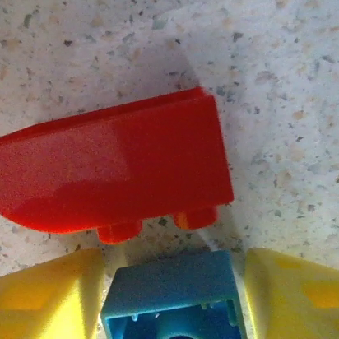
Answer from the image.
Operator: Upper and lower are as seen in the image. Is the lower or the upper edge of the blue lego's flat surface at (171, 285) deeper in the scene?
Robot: Upper
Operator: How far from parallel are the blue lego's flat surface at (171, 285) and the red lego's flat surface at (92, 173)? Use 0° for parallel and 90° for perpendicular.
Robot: 85°
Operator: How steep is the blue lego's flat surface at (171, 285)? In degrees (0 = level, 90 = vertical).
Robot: 87°
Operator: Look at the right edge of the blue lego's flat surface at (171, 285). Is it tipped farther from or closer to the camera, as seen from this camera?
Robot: Closer
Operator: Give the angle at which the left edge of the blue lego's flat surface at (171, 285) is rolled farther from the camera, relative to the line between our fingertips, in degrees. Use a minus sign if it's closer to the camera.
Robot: 12
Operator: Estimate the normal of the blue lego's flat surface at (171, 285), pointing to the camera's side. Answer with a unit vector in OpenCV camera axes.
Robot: [-0.22, -0.95, -0.22]
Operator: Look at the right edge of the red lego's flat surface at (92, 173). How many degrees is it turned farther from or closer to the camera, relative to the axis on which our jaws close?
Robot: 3° closer
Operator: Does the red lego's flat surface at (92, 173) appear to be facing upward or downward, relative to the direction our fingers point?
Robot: Up
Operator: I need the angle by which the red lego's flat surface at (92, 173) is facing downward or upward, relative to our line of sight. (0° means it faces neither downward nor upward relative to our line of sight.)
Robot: 20° down
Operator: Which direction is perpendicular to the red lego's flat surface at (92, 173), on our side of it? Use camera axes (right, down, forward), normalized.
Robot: [-0.06, 0.32, -0.95]
